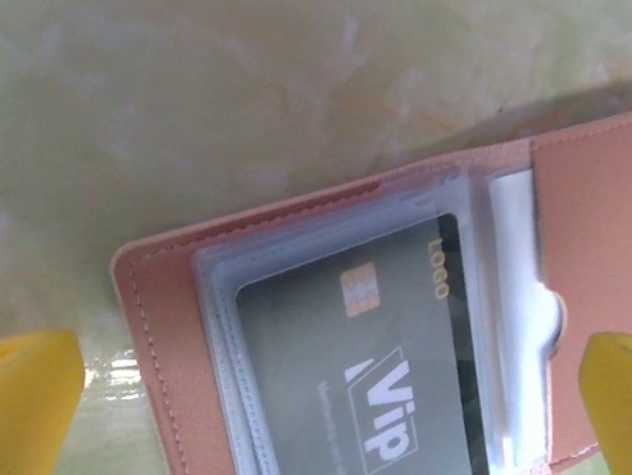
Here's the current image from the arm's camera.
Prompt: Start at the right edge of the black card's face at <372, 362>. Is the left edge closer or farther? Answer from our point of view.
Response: closer

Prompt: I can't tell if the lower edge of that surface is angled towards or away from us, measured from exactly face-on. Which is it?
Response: away

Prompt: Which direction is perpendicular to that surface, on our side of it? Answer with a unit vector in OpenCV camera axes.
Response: x=0.34, y=0.28, z=-0.90

